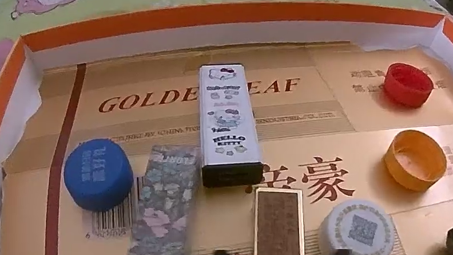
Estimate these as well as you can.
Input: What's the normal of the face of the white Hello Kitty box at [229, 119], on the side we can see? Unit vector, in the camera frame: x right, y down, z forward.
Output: [0.01, -0.76, -0.65]
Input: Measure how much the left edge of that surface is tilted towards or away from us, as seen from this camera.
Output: Towards us by 1°
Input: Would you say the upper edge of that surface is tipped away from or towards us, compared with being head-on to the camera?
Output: Away from us
